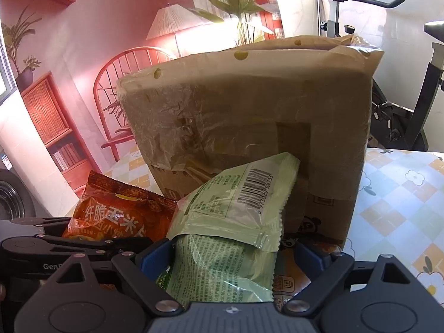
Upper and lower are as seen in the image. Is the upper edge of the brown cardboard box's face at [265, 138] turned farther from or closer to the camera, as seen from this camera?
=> Closer to the camera
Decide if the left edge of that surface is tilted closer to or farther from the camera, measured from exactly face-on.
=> Farther from the camera
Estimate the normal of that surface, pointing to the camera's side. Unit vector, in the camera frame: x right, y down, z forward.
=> (-0.50, 0.59, -0.63)
